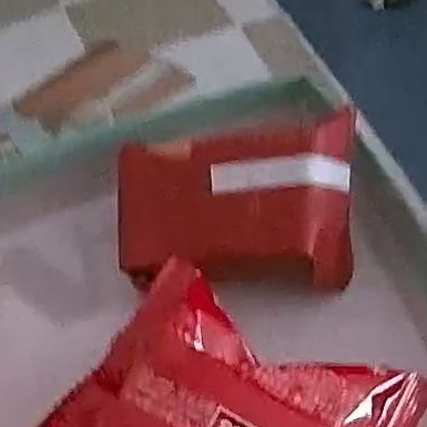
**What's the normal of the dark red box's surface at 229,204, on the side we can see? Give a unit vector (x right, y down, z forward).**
(-0.21, -0.29, -0.93)

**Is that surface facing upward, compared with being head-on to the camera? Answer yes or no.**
yes

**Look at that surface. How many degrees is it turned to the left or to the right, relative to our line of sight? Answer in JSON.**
{"direction": "left", "degrees": 11}

